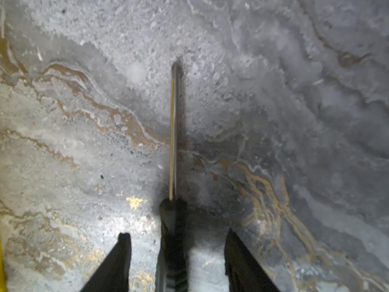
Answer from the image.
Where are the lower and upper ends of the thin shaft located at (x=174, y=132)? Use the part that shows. (x=172, y=200) and (x=175, y=61)
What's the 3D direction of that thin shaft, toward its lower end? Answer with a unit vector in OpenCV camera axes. (-0.04, 1.00, 0.09)
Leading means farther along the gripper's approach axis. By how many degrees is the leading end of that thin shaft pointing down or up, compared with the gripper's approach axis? 68 degrees up
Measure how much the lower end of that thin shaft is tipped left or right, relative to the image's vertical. 1 degree left
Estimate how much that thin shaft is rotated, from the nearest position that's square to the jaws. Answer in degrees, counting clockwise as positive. 1
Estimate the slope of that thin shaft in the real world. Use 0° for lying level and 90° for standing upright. 1 degree
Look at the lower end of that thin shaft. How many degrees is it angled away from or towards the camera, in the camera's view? 2 degrees away
